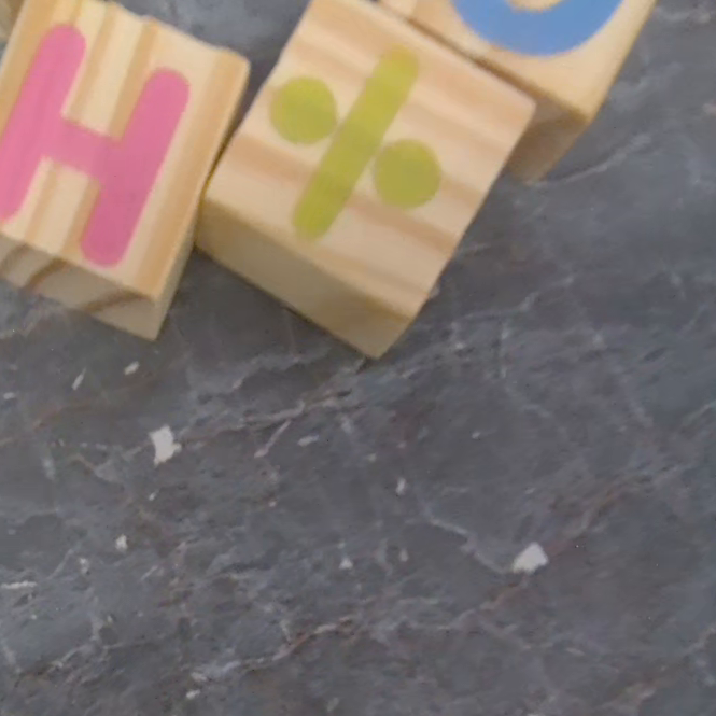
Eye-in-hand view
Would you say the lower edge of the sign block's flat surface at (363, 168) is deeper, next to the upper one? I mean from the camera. Nope.
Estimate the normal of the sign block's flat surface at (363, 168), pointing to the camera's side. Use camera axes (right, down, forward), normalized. [0.26, -0.34, -0.90]
